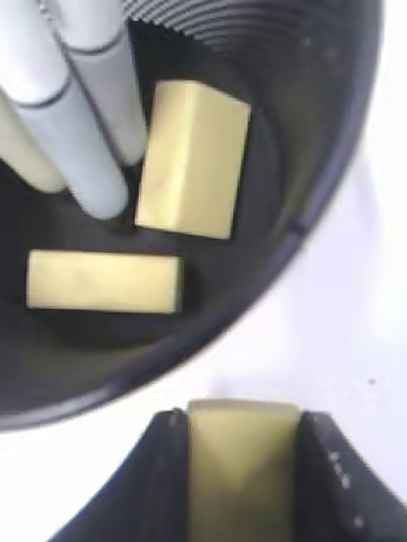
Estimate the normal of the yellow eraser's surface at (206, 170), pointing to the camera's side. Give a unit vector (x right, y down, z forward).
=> (0.70, 0.14, -0.70)
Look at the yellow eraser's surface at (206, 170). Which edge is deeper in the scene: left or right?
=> right
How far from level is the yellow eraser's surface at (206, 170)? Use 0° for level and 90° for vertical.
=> 48°
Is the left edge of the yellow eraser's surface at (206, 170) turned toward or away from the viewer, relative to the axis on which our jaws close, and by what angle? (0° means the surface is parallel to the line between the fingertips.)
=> 47° toward
